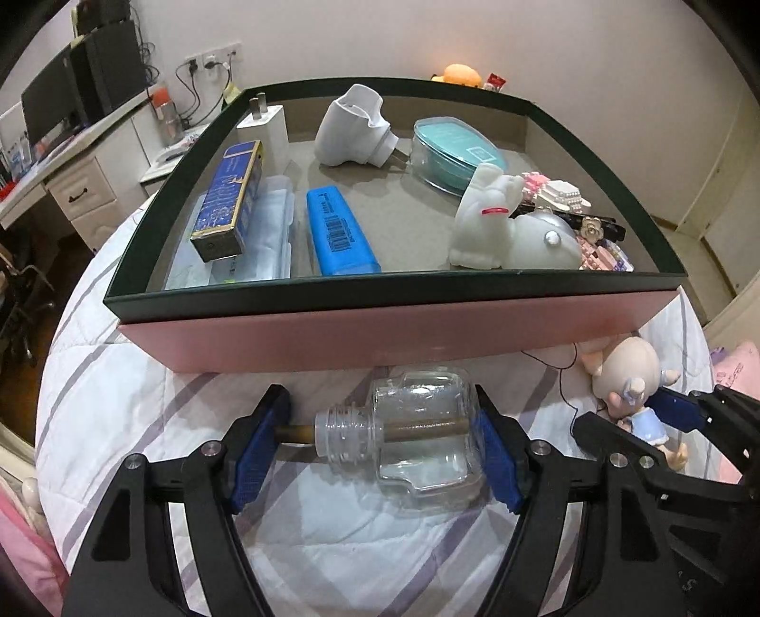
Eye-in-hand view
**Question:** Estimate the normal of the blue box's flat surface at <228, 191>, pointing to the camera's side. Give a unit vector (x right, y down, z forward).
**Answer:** x=0.04, y=-0.52, z=-0.86

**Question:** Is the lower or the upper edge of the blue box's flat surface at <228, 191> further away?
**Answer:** Upper

